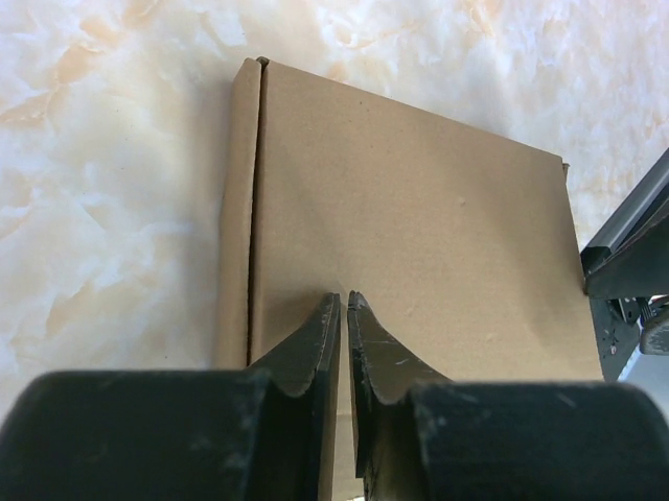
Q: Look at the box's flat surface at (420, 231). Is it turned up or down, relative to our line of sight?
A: up
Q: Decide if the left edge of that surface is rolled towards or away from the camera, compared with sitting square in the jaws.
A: towards
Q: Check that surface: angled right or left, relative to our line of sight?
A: right
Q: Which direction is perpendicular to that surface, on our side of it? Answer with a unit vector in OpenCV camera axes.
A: x=0.46, y=-0.17, z=-0.87
